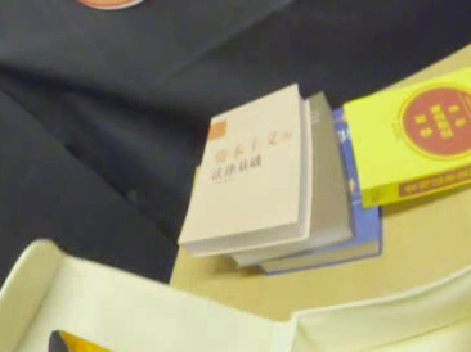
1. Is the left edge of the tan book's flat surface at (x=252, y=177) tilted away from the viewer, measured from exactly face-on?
yes
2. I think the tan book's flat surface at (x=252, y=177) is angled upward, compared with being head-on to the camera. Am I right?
yes
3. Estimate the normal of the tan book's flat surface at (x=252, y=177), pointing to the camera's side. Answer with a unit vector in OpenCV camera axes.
(-0.47, -0.64, -0.61)
